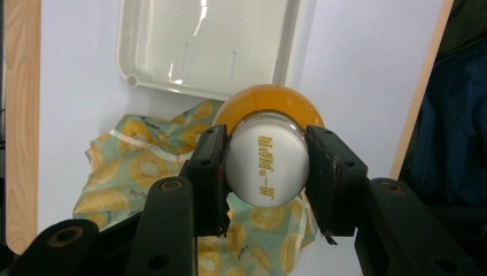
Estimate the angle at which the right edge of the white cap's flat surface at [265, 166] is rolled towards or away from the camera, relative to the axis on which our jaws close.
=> 4 deg towards the camera.
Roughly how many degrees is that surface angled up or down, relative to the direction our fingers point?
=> 5 deg up.
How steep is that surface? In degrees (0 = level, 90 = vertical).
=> 2 deg.
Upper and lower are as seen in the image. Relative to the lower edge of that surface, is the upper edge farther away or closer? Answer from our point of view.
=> Closer.
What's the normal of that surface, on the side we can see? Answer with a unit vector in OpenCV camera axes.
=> [-0.07, 0.21, -0.98]
